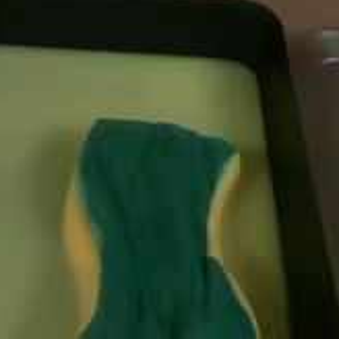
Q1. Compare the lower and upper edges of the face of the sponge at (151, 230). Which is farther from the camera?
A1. Upper.

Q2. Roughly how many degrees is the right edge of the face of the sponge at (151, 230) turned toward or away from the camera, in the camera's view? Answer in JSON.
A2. {"direction": "away", "degrees": 4}

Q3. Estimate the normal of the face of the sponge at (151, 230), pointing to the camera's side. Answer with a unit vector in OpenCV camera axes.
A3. [0.07, -0.66, -0.75]

